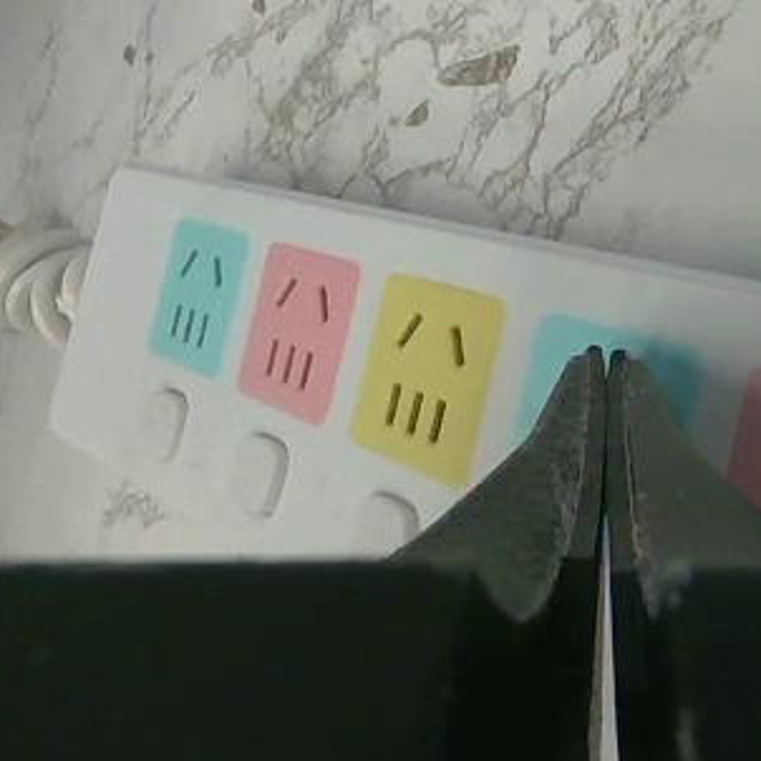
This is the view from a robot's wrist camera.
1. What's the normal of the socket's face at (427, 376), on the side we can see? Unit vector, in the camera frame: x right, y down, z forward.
(-0.76, -0.09, -0.64)
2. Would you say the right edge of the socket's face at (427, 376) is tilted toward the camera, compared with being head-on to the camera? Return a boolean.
True
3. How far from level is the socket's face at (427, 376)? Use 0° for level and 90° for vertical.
0 deg.
